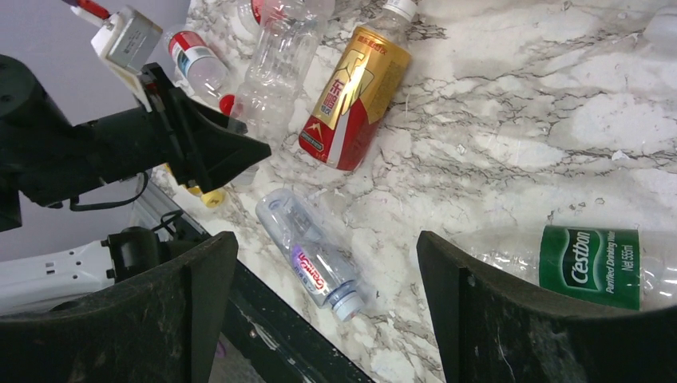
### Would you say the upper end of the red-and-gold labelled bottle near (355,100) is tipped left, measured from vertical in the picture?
No

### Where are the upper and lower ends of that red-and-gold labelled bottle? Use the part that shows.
(386,31) and (326,164)

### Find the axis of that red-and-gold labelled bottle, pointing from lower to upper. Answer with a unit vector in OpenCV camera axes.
(0.40, -0.87, -0.29)

